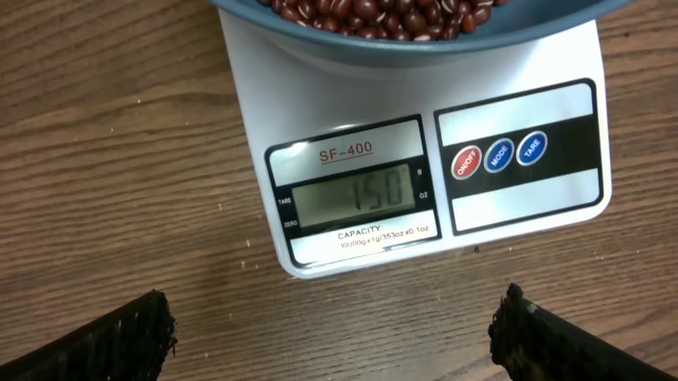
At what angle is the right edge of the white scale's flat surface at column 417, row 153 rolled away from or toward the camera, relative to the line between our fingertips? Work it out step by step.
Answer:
Normal (right, down, forward): (0.01, 0.16, -0.99)
Line between the fingertips: (1.00, 0.01, 0.00)
Result: 1 degree away
